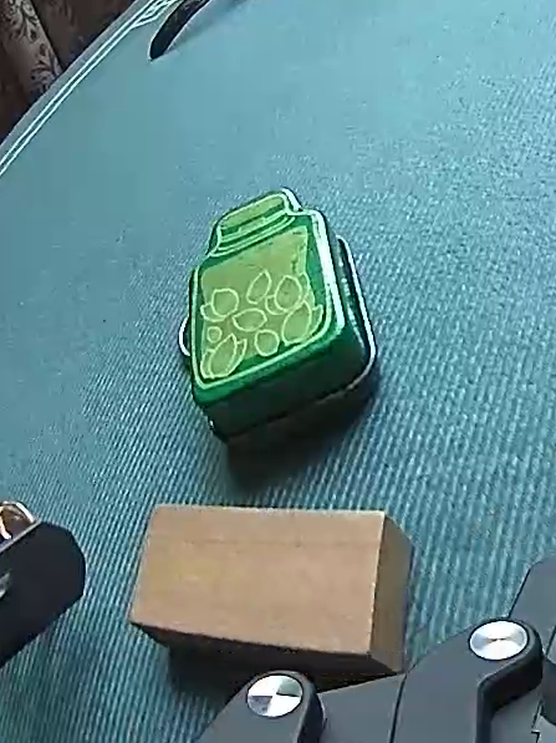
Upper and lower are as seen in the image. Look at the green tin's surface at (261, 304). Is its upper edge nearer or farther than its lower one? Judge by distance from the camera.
farther
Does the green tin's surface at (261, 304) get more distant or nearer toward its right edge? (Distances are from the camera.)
nearer
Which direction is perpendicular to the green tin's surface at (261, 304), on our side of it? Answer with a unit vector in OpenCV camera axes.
(-0.49, -0.57, -0.67)
